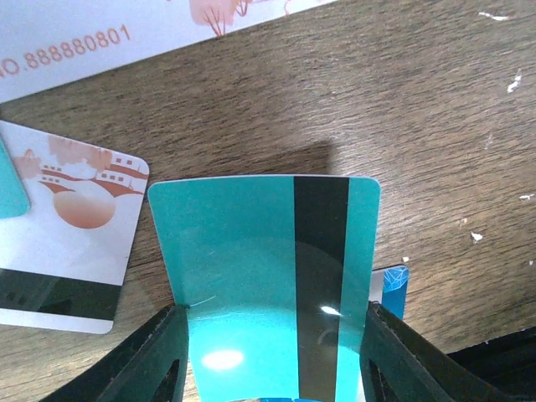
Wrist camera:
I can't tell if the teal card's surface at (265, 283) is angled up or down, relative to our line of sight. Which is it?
Down.
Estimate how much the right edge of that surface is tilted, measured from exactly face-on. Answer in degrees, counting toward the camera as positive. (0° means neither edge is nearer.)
-2
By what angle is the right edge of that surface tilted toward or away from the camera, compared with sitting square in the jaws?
2 deg away.
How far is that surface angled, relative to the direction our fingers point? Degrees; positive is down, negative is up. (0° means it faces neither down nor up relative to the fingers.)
2
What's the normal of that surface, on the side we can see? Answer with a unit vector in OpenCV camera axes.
x=0.02, y=0.45, z=-0.89
